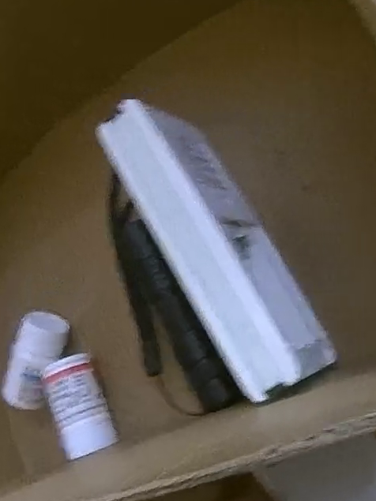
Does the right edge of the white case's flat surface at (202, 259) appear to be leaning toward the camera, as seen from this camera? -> Yes.
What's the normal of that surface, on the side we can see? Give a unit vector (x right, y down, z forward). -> (-0.52, -0.07, -0.85)
